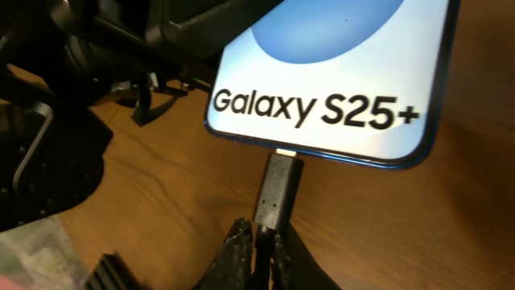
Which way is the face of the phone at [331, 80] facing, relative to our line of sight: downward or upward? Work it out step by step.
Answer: Normal (right, down, forward): x=-0.49, y=-0.16, z=-0.86
Result: up
